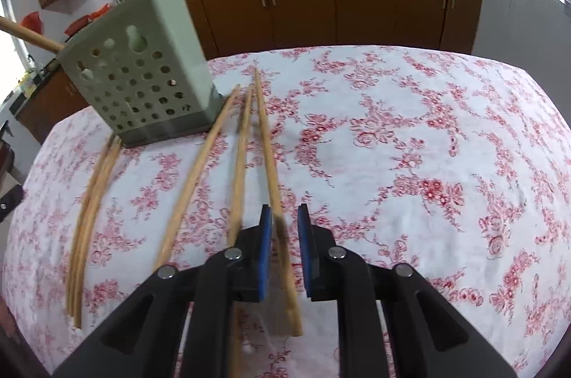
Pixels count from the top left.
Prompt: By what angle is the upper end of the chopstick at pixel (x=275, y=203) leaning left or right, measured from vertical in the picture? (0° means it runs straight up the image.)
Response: left by 9°

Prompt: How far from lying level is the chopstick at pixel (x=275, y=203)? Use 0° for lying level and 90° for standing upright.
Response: 1°

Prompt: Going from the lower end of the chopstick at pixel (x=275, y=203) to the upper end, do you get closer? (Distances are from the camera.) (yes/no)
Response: no

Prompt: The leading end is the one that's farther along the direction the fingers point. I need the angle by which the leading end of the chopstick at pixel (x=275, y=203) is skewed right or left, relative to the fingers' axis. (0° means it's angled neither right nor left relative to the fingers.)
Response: left by 11°

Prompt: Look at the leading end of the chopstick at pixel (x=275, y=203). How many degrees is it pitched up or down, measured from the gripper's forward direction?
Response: up by 37°

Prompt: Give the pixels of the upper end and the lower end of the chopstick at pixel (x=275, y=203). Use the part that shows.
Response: (x=257, y=67) and (x=298, y=335)

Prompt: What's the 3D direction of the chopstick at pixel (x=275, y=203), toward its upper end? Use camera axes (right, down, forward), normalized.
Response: (-0.16, -0.85, 0.50)

